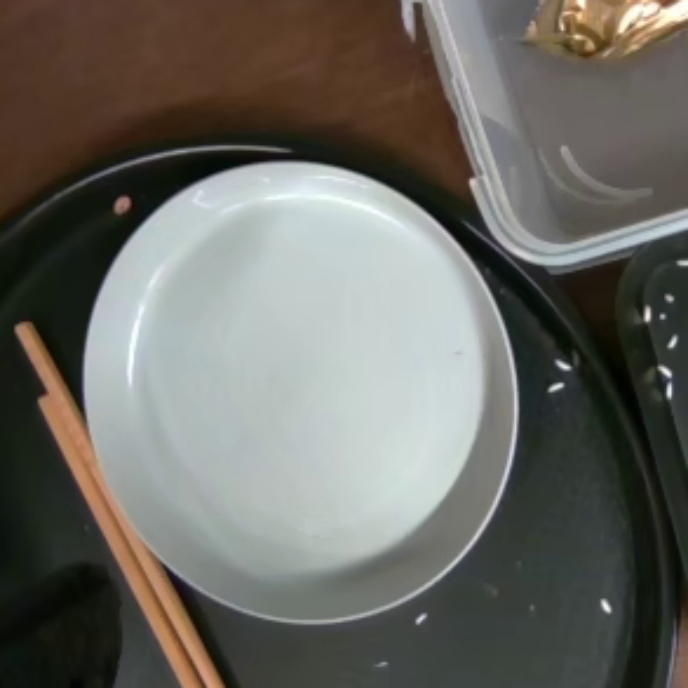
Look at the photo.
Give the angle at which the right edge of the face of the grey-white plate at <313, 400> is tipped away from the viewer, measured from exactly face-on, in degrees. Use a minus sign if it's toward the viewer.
-24
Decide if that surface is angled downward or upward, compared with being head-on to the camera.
down
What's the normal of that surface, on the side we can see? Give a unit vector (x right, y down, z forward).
(-0.36, 0.11, -0.93)
